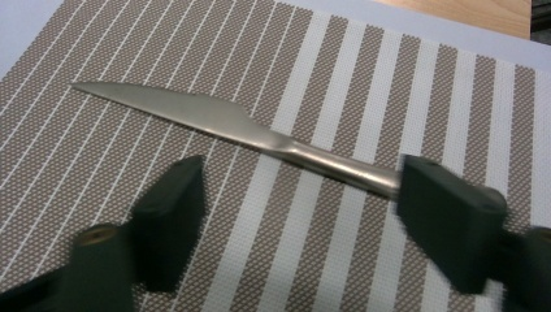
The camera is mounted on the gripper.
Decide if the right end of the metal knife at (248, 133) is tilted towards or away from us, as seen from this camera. towards
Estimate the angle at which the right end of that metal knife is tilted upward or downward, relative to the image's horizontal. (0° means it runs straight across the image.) 20 degrees down
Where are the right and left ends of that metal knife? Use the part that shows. (399, 188) and (76, 70)
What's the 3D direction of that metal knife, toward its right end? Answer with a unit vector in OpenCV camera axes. (0.93, 0.35, -0.10)
